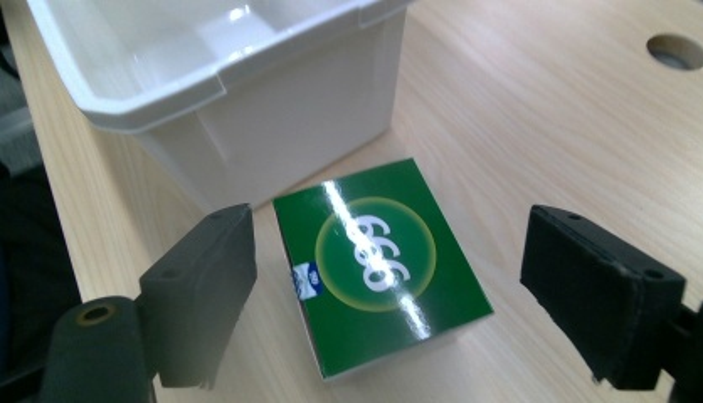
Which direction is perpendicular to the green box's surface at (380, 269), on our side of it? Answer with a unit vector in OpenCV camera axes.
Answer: x=-0.03, y=-0.48, z=-0.88
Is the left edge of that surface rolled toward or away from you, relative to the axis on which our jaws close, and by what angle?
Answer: away from me by 1 deg
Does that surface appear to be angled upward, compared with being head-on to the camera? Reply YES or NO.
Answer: YES
